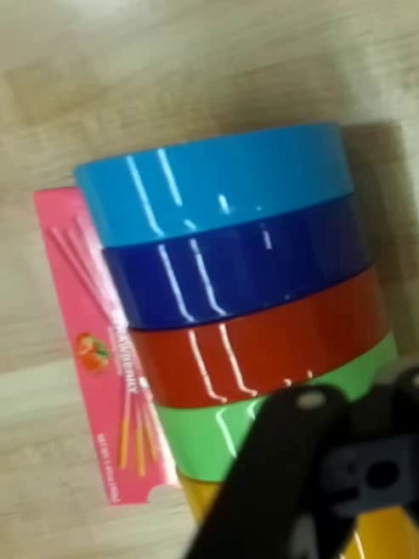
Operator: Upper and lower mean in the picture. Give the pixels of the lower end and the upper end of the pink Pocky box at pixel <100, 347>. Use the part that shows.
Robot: <145, 502> and <54, 189>
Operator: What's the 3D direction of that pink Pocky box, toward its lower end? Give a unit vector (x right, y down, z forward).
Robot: (0.23, 0.97, 0.11)
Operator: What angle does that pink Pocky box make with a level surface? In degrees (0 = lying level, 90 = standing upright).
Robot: 1°.
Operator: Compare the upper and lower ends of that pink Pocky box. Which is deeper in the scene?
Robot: Lower.
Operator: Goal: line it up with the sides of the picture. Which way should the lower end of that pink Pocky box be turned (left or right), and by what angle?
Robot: Turn it 16° left.
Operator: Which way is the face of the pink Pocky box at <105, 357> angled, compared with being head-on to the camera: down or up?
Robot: Down.
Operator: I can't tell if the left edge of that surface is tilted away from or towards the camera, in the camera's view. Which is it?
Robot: Away.
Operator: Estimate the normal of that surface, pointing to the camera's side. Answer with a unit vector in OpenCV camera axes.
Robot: (-0.55, 0.22, -0.80)
